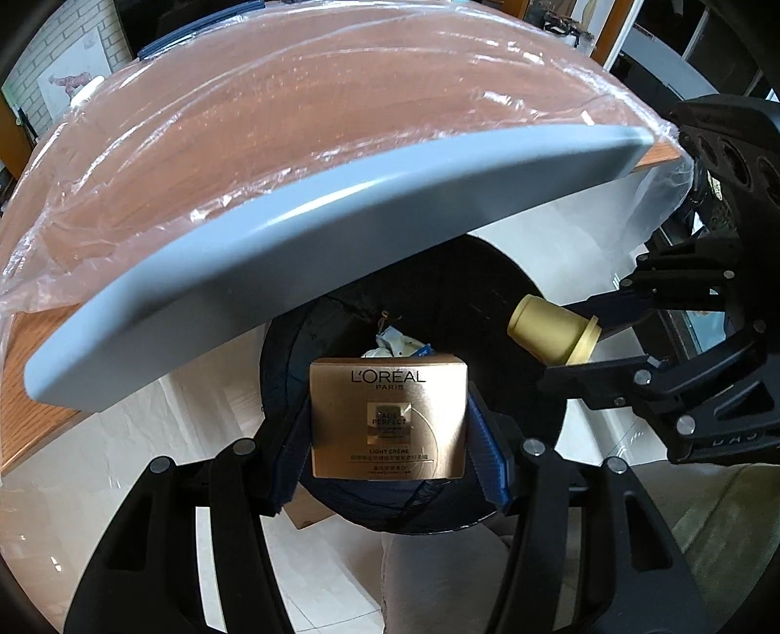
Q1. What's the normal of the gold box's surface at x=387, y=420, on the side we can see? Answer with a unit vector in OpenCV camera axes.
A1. x=0.01, y=-0.21, z=-0.98

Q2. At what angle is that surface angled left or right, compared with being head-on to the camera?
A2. 0°

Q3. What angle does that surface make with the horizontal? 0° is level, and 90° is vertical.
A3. 8°

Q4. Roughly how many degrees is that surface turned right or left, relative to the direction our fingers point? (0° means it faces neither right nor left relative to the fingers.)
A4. left by 1°

